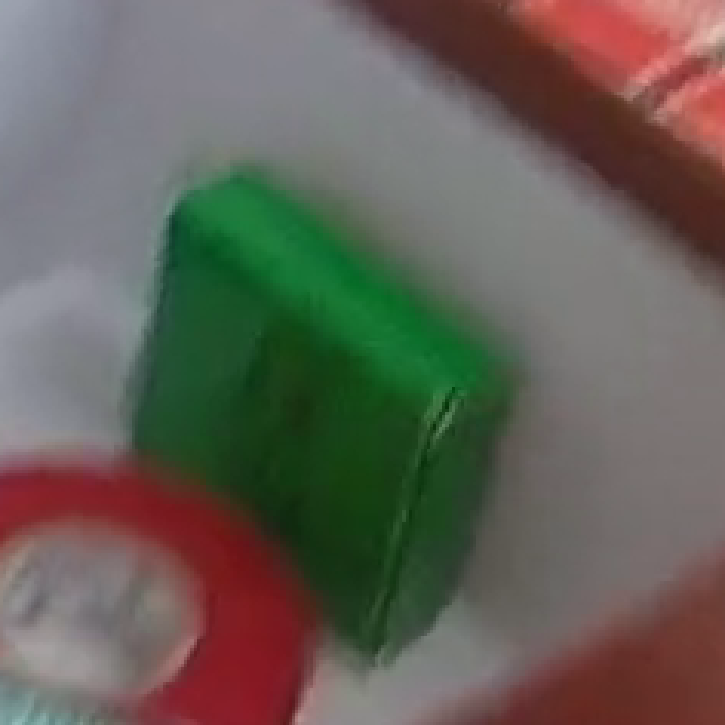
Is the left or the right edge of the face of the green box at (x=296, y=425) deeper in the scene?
The left edge.

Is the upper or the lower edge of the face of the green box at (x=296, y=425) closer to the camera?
The upper edge.

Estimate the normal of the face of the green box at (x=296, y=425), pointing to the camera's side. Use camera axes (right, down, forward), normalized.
(-0.65, 0.28, -0.71)

